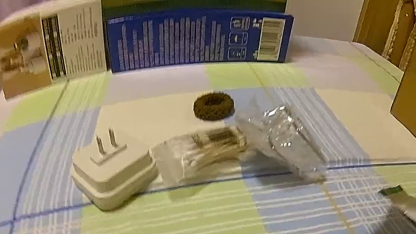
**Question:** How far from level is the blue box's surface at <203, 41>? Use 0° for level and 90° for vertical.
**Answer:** 88 deg

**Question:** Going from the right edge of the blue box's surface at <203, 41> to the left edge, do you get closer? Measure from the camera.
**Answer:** yep

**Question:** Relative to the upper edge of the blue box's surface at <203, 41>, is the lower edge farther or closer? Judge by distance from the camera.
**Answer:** farther

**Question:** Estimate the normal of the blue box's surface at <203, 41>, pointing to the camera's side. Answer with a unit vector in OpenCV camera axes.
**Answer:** x=0.17, y=0.49, z=-0.86

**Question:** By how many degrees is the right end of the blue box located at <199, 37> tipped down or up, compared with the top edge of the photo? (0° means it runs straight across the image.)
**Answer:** up by 3 deg

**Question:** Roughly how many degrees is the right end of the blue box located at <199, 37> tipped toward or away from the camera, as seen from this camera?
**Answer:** away from the camera by 8 deg

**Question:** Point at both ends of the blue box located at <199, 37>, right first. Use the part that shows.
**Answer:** <291, 39> and <107, 48>

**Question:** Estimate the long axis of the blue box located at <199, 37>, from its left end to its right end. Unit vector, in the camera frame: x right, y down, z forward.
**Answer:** x=0.99, y=-0.07, z=0.15

